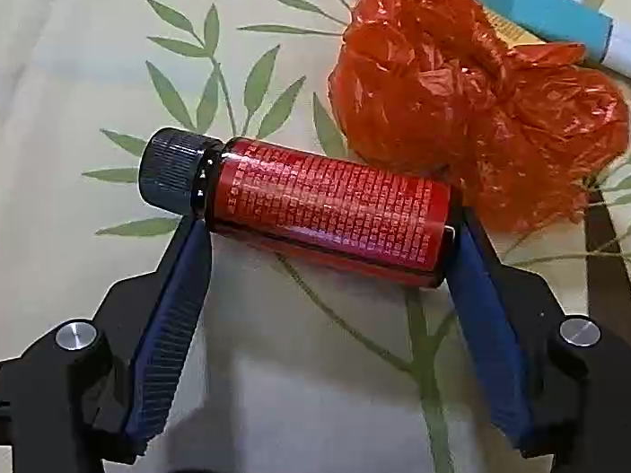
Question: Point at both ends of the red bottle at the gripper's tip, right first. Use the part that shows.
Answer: column 455, row 247 and column 143, row 154

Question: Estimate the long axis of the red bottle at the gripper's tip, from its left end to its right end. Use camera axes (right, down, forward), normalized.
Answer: [0.95, 0.29, -0.15]

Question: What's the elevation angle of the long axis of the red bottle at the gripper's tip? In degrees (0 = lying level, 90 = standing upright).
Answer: 3 degrees

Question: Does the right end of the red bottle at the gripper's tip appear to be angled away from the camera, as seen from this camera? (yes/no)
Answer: no

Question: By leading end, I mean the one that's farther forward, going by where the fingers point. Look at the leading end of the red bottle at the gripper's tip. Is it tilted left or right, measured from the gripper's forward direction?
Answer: left

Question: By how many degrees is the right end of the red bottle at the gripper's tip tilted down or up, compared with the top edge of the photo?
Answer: down by 17 degrees

